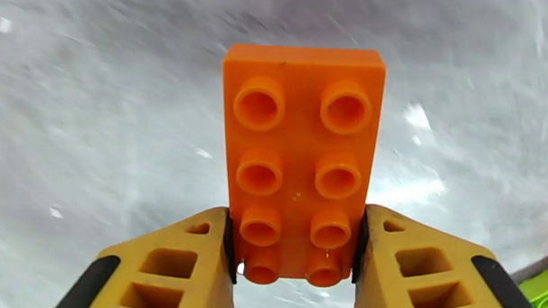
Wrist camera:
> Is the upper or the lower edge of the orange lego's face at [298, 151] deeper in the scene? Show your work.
Normal (right, down, forward): (-0.06, 0.48, -0.88)
Result: lower
